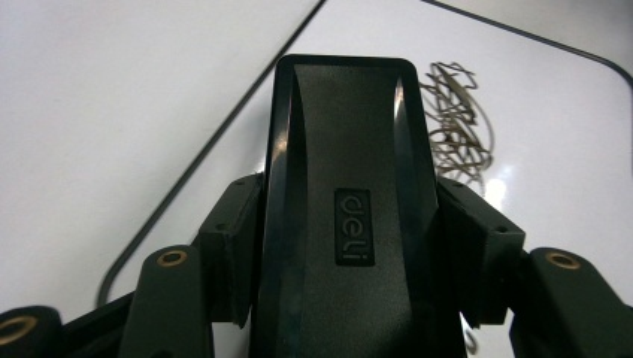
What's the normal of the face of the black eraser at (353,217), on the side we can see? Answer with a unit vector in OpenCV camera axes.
x=0.03, y=-0.46, z=-0.89

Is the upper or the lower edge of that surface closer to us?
the lower edge

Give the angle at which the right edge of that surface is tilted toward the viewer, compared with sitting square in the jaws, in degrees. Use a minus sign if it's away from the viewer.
-2

